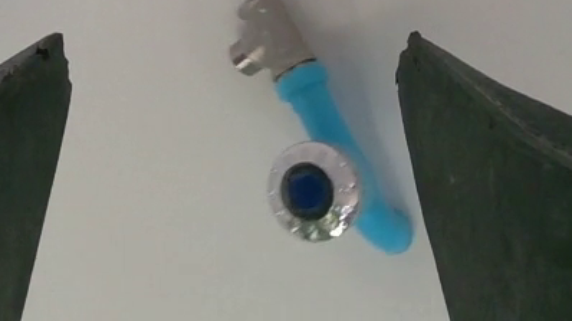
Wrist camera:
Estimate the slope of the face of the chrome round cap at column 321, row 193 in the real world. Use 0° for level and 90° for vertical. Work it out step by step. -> Normal (right, down, forward): (-0.33, -0.02, -0.94)
Up: (-0.35, 0.11, -0.93)
Result: 8°
